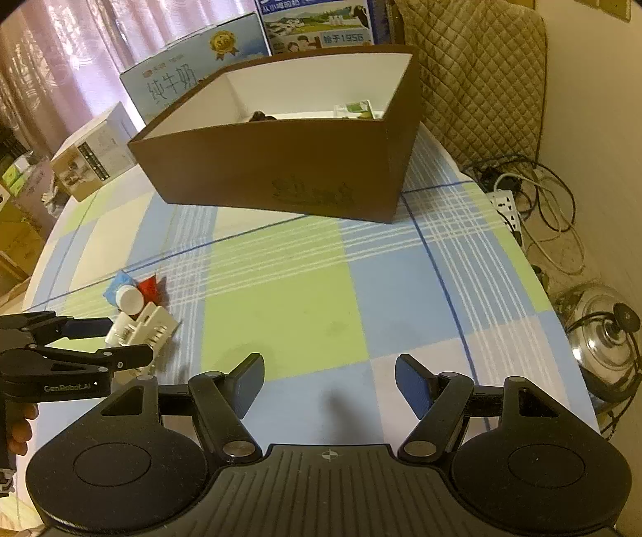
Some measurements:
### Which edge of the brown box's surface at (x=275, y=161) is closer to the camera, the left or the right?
the right edge

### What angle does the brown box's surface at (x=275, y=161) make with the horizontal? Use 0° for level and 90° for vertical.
89°

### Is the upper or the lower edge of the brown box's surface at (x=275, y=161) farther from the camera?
the lower edge

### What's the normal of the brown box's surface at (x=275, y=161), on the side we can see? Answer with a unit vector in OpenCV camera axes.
(-0.34, 0.81, -0.48)

